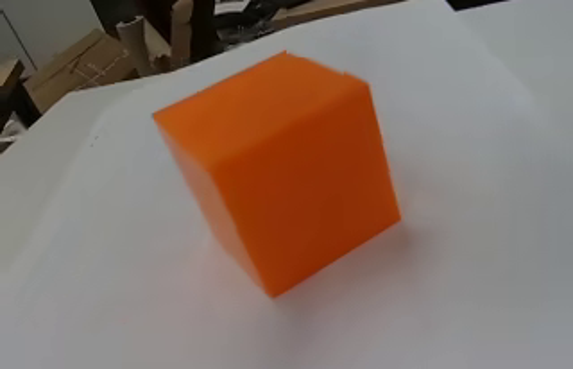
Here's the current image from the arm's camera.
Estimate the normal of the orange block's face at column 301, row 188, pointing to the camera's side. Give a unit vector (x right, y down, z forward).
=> [0.44, 0.42, -0.79]
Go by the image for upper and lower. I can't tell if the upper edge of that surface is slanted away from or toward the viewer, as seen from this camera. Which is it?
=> Toward.
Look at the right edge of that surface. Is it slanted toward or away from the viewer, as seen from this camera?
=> Away.
